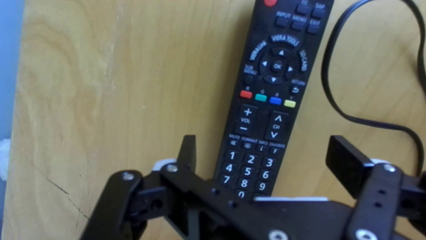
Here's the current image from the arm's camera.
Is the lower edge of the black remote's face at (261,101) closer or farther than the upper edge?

Farther.

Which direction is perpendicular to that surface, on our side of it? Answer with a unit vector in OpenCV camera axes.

[-0.01, 0.25, -0.97]

